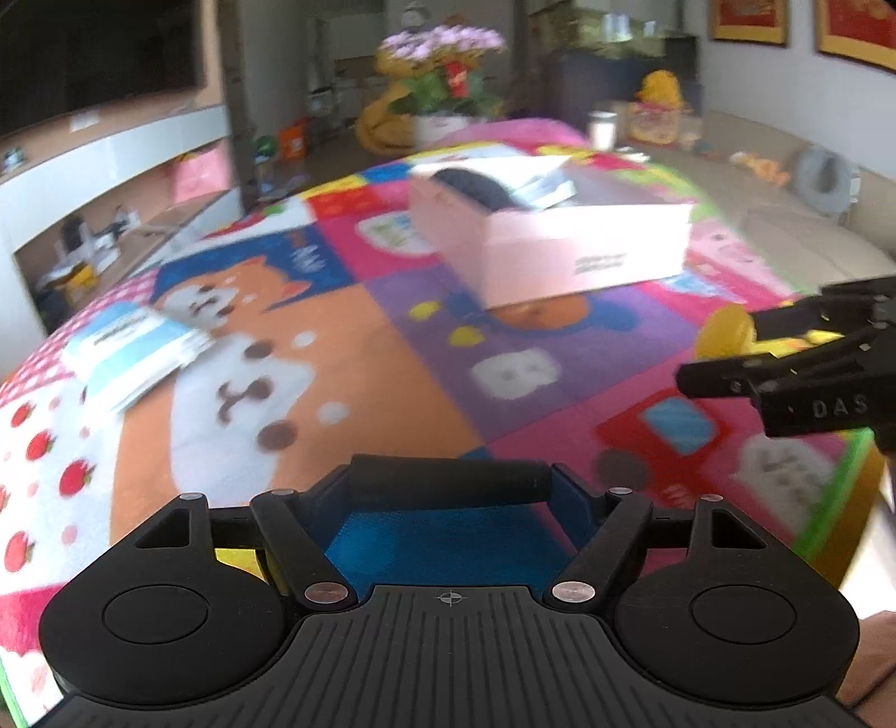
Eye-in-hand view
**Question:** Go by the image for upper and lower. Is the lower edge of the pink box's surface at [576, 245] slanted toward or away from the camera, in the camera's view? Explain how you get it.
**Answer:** Normal (right, down, forward): x=0.32, y=0.55, z=-0.77
Result: away

